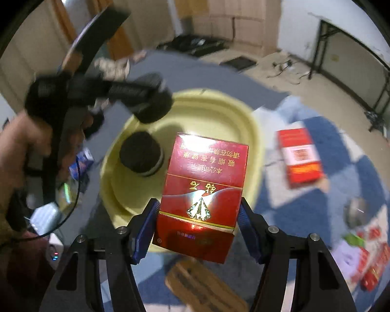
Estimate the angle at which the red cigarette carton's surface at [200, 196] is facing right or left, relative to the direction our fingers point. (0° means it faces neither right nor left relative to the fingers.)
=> 7 deg left.
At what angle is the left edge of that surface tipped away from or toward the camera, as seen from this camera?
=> 5 deg away from the camera.
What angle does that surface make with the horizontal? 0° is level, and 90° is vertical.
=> 18 deg.
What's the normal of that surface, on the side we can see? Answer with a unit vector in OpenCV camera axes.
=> x=-0.12, y=-0.22, z=-0.97
